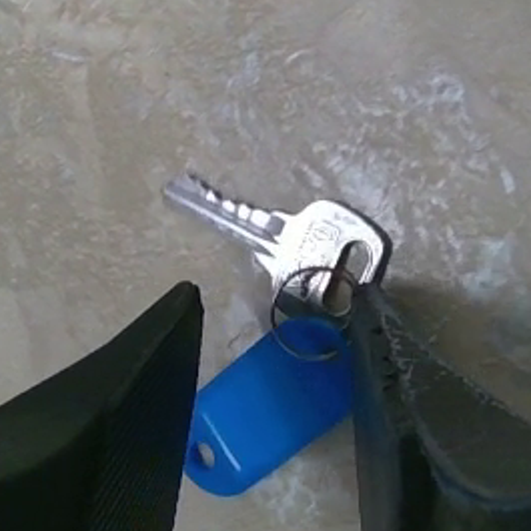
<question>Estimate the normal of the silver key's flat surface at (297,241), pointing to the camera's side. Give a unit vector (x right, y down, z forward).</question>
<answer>[-0.51, 0.05, -0.86]</answer>
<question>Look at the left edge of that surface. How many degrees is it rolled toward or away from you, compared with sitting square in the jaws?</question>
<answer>Away from me by 27 degrees</answer>
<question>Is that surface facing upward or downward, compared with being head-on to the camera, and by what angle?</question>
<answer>Downward by 2 degrees</answer>
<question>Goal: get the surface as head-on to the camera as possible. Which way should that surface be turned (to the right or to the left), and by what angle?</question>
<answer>Turn it to the right by 28 degrees</answer>
